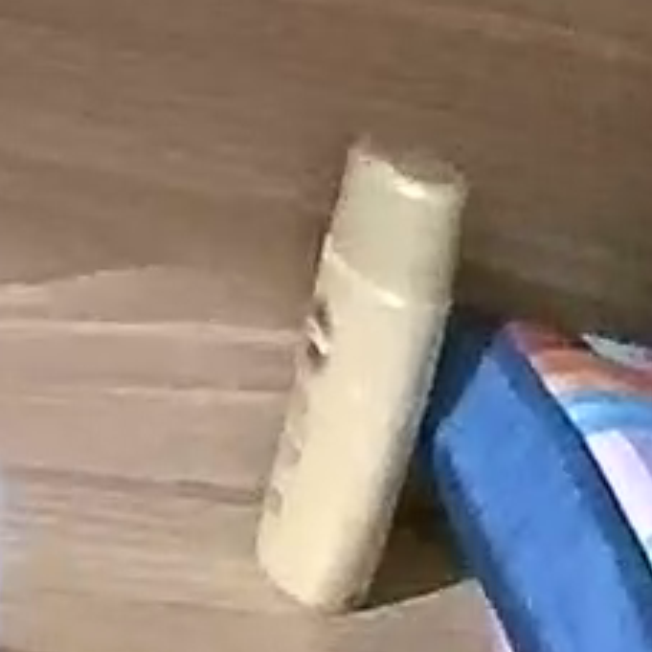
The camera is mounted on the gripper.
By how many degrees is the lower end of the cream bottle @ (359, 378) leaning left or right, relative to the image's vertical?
13 deg left
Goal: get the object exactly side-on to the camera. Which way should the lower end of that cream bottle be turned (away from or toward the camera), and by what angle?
turn it 24 deg toward the camera
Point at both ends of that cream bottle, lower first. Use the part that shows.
(303, 603) and (406, 151)
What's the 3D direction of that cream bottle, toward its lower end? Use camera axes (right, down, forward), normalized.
[-0.20, 0.90, 0.38]
